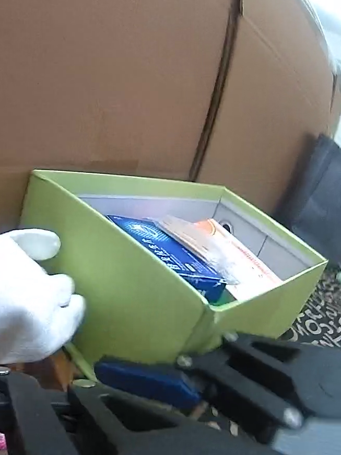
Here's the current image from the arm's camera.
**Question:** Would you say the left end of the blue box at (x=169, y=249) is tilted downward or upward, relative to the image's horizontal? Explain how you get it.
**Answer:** Ends: left (x=112, y=208); right (x=224, y=291)
Result: upward

